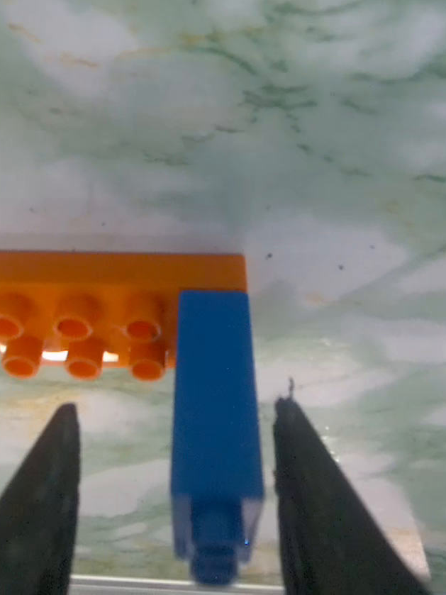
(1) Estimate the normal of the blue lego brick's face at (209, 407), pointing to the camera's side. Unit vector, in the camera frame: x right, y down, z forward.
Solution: (0.08, -0.57, -0.82)
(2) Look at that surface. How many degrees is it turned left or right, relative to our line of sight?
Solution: 4 degrees right
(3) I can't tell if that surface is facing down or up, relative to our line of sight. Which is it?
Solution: up
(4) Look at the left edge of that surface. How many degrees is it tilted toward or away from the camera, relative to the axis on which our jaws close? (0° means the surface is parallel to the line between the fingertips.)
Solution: 1 degree away from the camera
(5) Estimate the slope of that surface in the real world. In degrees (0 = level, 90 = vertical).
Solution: 87 degrees
